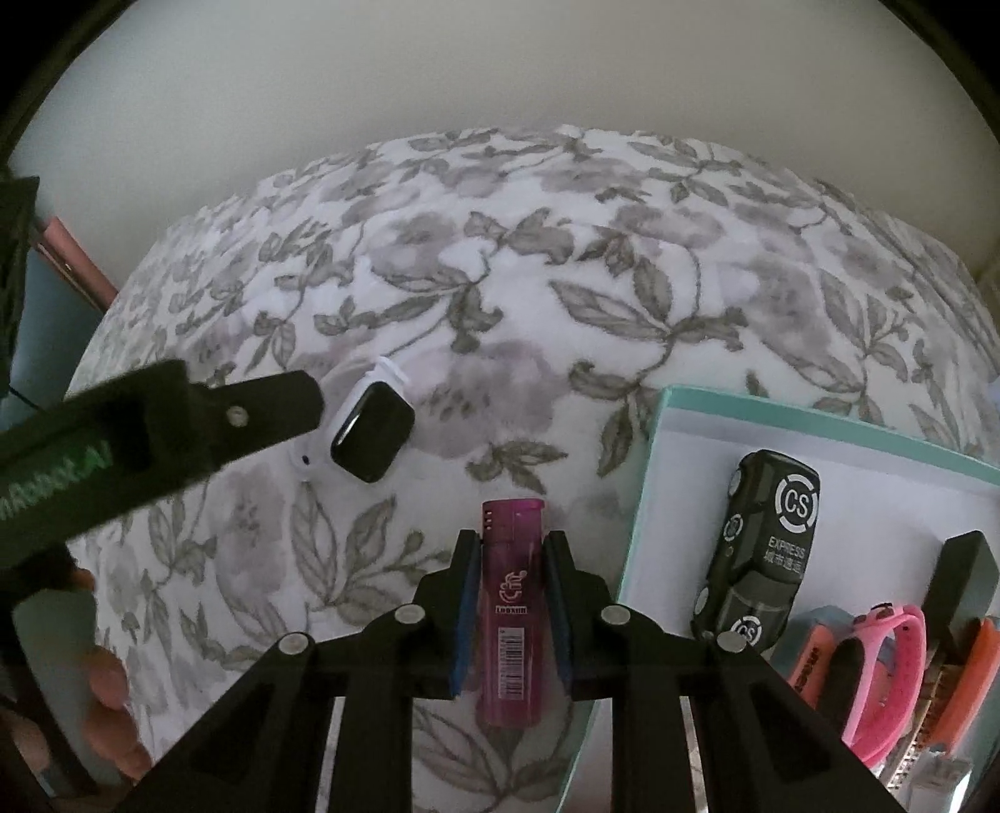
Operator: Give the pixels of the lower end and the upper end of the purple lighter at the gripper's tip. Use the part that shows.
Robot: x=509, y=729 and x=514, y=498
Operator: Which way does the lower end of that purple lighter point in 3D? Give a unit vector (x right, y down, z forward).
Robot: [-0.02, 0.95, -0.32]
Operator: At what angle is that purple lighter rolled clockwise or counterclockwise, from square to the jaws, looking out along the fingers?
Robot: CW by 1 deg
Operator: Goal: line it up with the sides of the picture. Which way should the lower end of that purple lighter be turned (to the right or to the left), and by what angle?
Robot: turn it right by 1 deg
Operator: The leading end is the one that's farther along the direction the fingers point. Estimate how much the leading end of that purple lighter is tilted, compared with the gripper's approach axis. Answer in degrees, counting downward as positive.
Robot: -61
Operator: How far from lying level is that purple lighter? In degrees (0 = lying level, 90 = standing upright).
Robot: 8 deg
